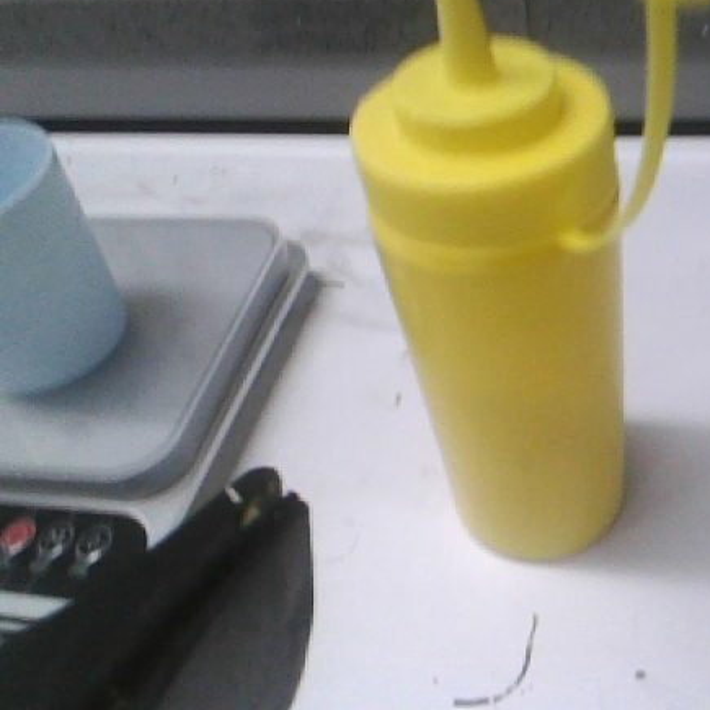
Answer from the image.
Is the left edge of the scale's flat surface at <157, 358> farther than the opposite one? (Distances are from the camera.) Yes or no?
yes
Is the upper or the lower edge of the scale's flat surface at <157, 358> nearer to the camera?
lower
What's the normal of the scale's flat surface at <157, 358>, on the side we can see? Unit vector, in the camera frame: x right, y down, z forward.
(-0.22, -0.67, -0.71)
